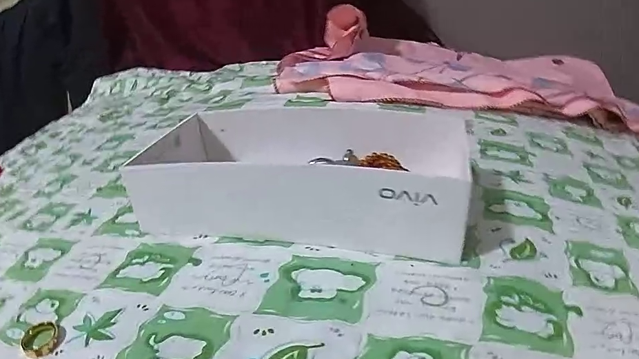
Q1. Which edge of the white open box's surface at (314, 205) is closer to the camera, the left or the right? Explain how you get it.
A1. Normal (right, down, forward): x=-0.26, y=0.43, z=-0.87
Result: Right

